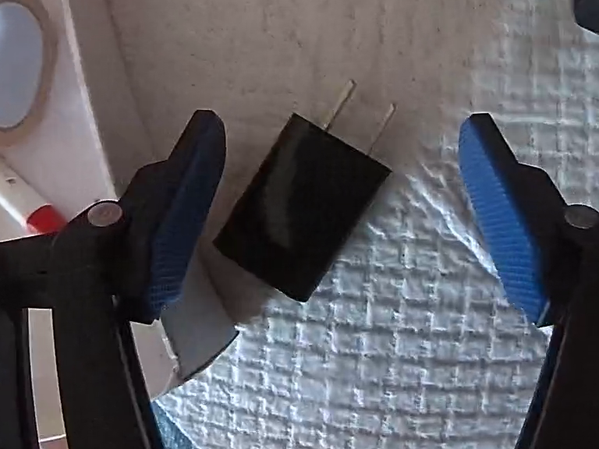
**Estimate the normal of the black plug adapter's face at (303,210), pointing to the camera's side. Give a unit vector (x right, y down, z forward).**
x=-0.17, y=0.08, z=-0.98

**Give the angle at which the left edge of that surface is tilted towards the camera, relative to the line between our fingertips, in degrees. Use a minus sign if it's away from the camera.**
-6

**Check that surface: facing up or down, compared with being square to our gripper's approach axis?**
Up

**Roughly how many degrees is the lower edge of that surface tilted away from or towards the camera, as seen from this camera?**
3° away from the camera

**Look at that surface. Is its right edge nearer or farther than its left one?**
Nearer

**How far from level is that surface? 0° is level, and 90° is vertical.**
0°

